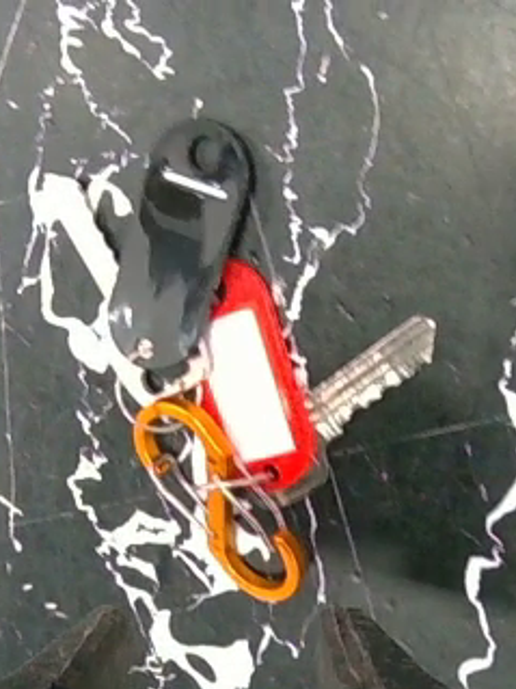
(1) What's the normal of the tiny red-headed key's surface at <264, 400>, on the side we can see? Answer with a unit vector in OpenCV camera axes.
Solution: (-0.30, 0.14, -0.94)
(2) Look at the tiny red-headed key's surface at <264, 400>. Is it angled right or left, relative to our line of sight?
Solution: left
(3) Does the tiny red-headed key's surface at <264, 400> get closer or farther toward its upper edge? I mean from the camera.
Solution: closer
